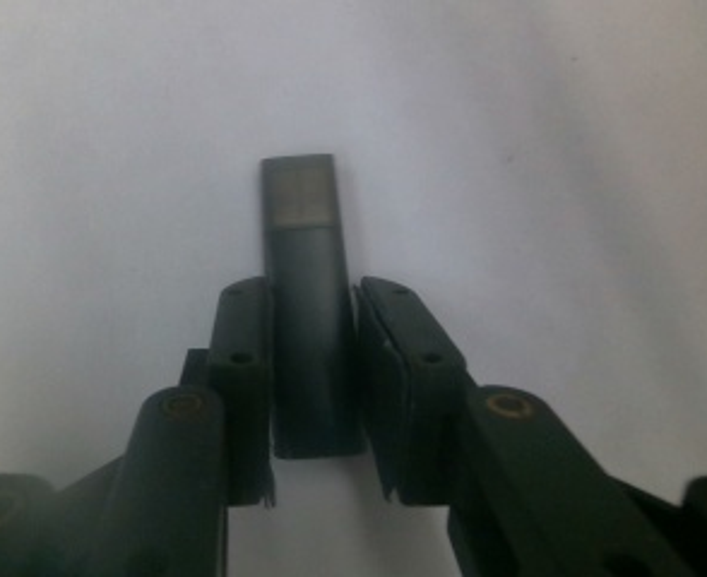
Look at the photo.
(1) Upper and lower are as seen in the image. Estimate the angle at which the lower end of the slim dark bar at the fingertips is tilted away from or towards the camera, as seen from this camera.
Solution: 6° towards.
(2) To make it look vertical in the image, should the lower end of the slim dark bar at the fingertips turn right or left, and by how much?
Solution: Turn it 5° left.
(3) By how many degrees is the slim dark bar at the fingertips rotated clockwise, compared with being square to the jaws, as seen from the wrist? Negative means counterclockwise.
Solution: -5
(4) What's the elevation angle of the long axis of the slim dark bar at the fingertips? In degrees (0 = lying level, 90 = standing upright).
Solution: 1°.
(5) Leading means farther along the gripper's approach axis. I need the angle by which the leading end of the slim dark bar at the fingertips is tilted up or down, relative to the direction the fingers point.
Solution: 64° up.
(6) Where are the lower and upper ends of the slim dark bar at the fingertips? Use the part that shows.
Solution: [322, 456] and [298, 156]
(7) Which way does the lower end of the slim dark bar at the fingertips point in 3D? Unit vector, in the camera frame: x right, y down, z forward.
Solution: [0.09, 0.99, -0.12]
